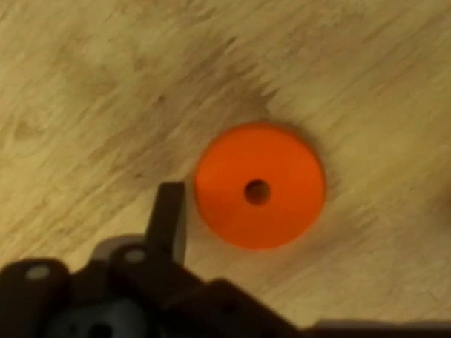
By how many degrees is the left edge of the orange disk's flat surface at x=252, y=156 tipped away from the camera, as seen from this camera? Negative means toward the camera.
2

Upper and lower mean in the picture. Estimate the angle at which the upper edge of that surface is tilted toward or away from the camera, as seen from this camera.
15 deg toward the camera

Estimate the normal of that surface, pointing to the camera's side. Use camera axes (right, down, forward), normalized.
(-0.08, 0.29, -0.95)

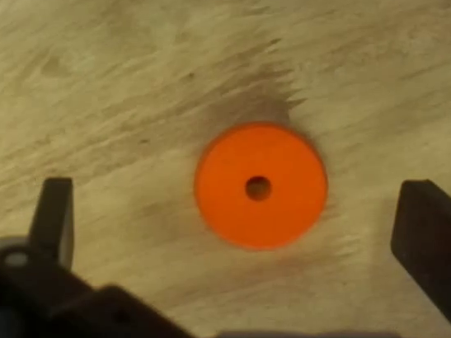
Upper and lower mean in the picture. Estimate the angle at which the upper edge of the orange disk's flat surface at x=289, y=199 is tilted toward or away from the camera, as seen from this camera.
15 deg toward the camera

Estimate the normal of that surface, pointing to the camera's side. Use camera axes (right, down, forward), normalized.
(0.00, 0.21, -0.98)

